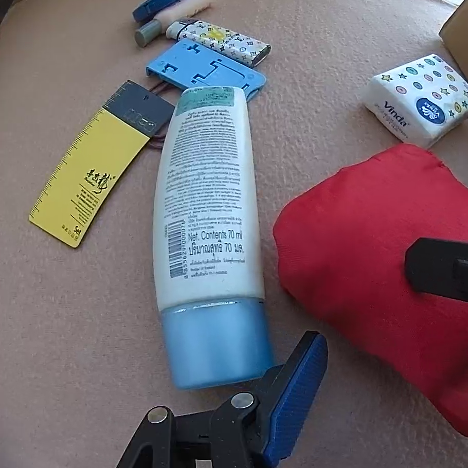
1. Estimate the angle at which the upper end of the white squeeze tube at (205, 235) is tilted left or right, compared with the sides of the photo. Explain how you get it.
Ends: upper (215, 86); lower (225, 384)
Result: left by 2 degrees
